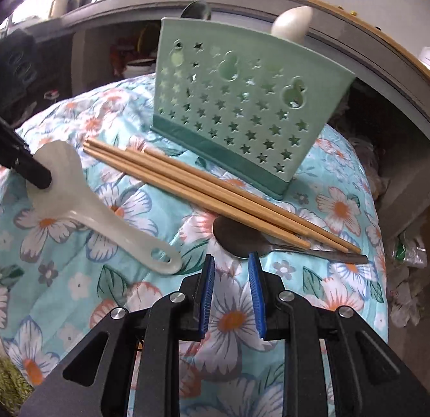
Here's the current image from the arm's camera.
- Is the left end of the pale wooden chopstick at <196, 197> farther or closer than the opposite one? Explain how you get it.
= Ends: left <84, 147>; right <310, 246>
Axis, right to left (right, down, forward): [-0.91, -0.40, 0.09]
Result: Farther.
